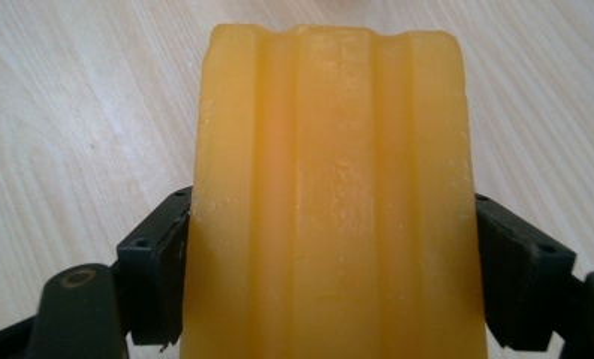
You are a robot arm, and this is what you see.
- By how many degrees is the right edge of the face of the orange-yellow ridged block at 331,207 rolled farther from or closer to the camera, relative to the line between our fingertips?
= 0 deg
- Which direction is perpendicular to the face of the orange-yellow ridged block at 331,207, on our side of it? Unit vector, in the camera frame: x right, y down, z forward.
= [0.03, -0.17, -0.99]
